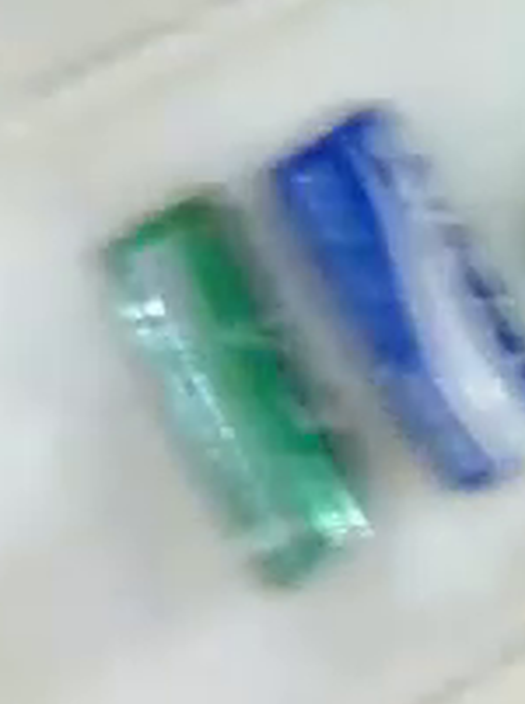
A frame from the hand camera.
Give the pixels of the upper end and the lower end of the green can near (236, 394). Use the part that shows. (160, 212) and (321, 571)
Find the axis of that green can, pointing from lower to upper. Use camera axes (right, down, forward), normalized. x=-0.42, y=-0.91, z=0.04
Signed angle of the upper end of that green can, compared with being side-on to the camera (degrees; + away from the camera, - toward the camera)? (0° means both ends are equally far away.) 1
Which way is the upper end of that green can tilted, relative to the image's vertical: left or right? Left
